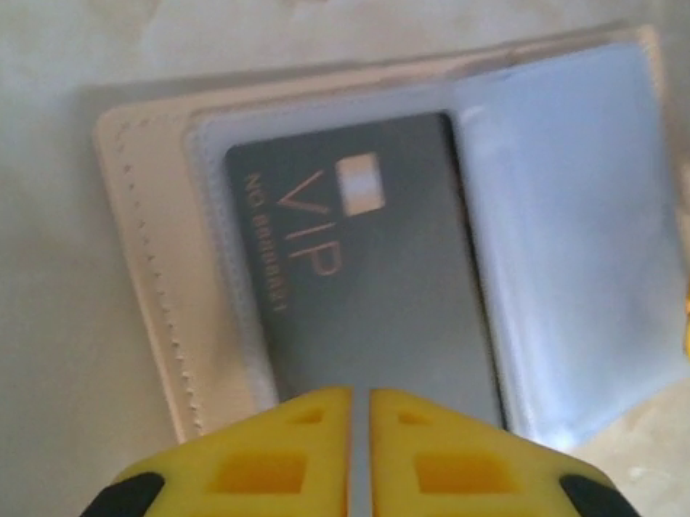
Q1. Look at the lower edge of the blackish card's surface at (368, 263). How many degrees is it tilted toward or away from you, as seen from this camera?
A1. away by 1°

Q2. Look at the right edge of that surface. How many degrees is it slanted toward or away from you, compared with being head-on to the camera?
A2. away by 27°

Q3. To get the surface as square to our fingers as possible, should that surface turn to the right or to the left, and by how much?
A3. turn it left by 30°

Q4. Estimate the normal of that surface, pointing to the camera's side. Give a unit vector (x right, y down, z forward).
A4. (0.43, 0.01, -0.90)

